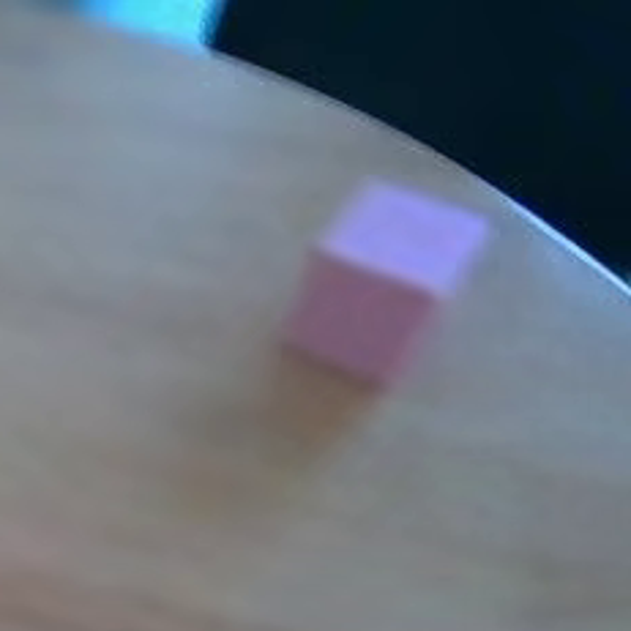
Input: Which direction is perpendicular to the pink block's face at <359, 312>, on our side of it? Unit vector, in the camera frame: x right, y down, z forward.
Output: [-0.35, 0.55, -0.76]
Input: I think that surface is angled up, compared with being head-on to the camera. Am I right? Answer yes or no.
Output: No.
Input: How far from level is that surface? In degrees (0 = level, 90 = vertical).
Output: 90 degrees.
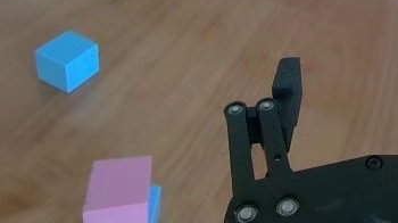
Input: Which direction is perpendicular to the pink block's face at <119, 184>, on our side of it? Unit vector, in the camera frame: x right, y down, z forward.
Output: [0.01, -0.67, -0.74]
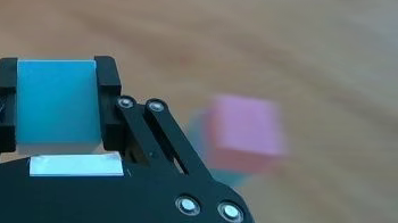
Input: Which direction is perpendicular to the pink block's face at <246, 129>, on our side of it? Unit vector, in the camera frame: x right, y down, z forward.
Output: [0.27, -0.43, -0.86]
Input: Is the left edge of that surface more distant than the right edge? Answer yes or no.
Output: No.
